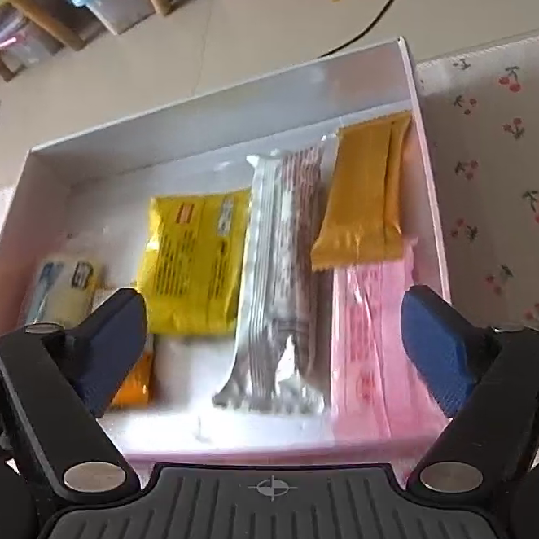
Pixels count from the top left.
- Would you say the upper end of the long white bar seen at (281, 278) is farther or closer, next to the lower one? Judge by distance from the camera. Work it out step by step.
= Ends: upper (287, 141); lower (274, 415)
Axis, lower to upper (right, down, forward): (0.05, -0.91, 0.40)
Result: farther
